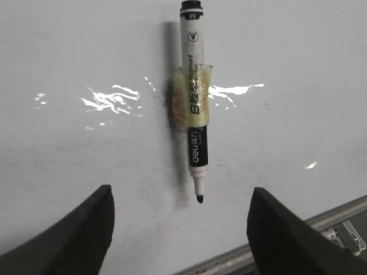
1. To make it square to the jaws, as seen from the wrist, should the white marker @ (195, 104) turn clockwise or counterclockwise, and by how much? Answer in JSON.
{"turn": "clockwise", "degrees": 5}
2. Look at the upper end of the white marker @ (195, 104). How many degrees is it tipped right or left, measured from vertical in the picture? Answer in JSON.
{"direction": "left", "degrees": 3}
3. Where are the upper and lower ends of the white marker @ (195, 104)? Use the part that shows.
(190, 0) and (200, 203)
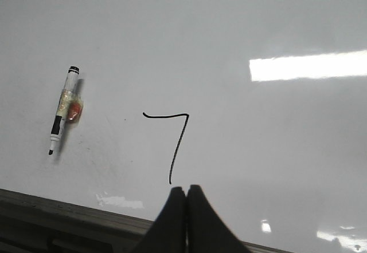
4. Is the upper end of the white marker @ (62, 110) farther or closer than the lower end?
farther
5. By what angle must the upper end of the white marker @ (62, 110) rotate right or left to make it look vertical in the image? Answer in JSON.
{"turn": "left", "degrees": 16}
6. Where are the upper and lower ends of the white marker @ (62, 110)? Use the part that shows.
(75, 66) and (50, 154)
